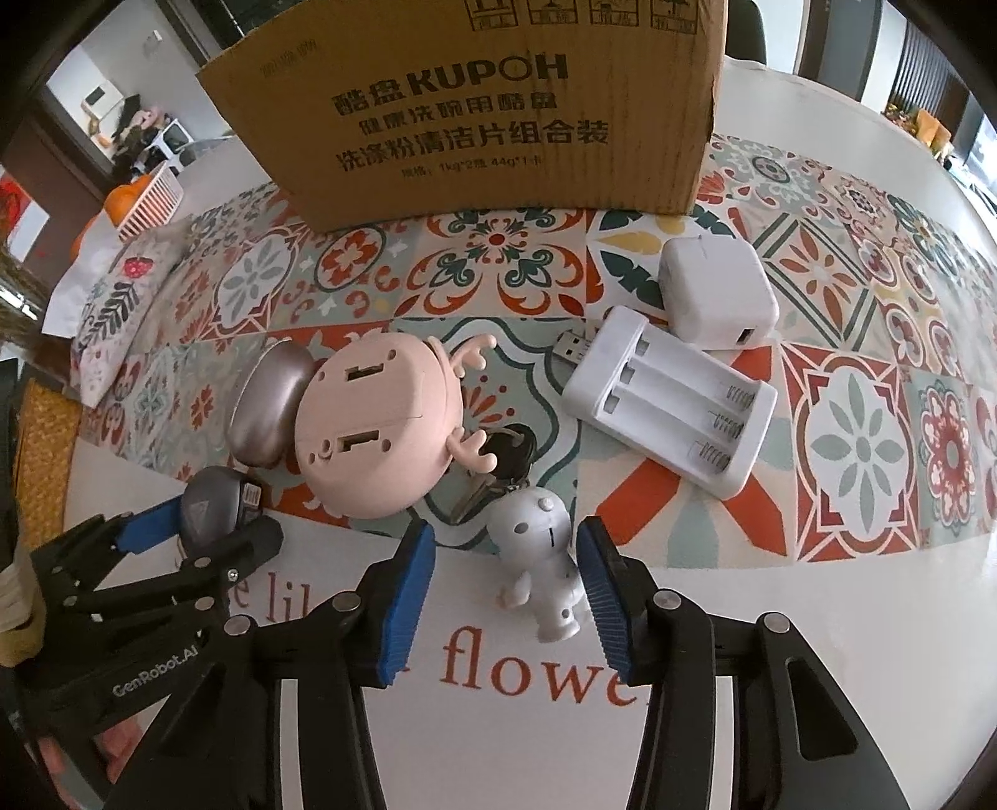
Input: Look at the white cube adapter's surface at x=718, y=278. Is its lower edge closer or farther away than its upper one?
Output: closer
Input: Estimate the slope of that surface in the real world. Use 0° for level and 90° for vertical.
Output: 2°
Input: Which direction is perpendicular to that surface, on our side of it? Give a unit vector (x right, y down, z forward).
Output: x=-0.22, y=-0.33, z=-0.92
